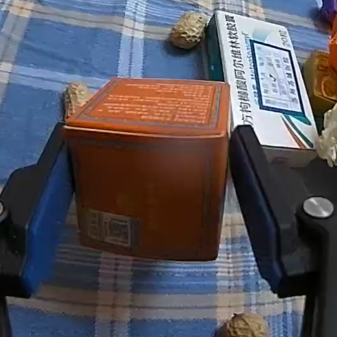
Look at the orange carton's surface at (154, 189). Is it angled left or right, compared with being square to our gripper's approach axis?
left
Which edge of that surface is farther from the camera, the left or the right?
left
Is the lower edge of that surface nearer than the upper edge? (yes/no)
no
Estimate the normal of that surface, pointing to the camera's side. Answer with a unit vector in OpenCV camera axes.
[-0.12, 0.45, -0.88]
